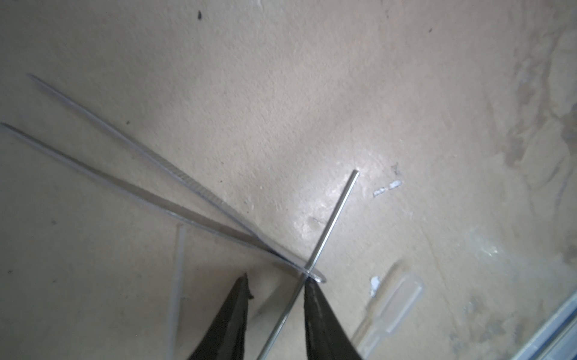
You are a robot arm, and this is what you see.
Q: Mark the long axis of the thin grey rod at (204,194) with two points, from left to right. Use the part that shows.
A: (32,70) and (325,281)
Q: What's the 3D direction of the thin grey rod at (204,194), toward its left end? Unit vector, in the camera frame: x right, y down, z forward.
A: [-0.77, -0.59, -0.25]
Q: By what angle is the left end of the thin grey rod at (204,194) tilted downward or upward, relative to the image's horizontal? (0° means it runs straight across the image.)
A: Upward by 36 deg
